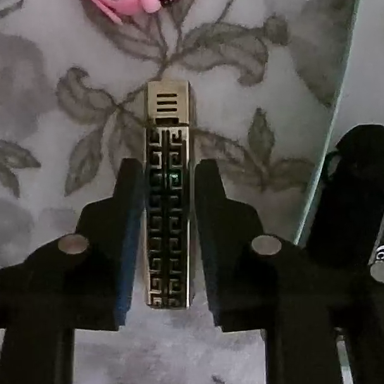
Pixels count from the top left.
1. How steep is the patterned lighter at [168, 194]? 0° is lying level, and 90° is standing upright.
1 deg
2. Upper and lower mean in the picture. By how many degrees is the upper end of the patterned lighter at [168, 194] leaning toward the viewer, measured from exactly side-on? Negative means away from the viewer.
7
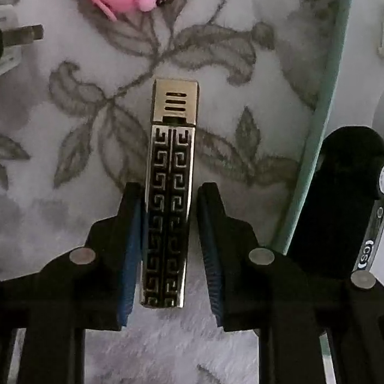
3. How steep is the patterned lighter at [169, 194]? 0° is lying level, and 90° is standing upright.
5 deg
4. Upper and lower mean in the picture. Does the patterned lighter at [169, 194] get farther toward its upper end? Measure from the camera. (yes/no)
no
